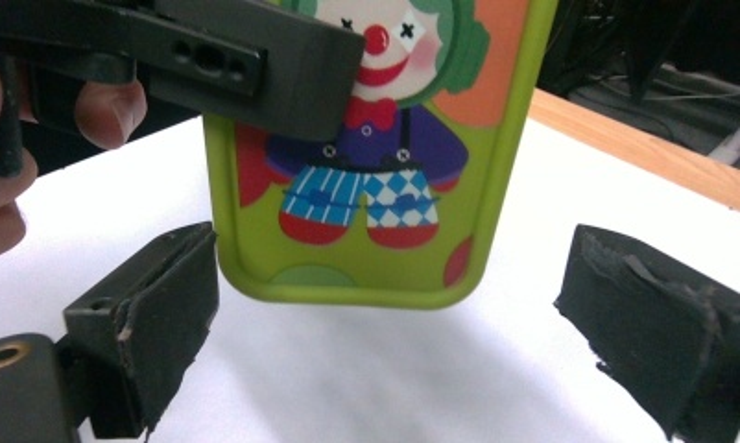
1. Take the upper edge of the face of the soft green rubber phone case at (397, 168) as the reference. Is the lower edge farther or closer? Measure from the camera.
farther
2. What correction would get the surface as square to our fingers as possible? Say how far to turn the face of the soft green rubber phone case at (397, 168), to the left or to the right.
turn it to the right by 2 deg
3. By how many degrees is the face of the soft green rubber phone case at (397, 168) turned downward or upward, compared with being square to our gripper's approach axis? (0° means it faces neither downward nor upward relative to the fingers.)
downward by 9 deg
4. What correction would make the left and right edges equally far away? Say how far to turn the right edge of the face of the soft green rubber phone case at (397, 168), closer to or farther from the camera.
turn it closer to the camera by 5 deg
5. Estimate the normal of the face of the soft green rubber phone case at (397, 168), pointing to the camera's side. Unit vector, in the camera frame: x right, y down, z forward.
x=0.02, y=0.46, z=-0.89
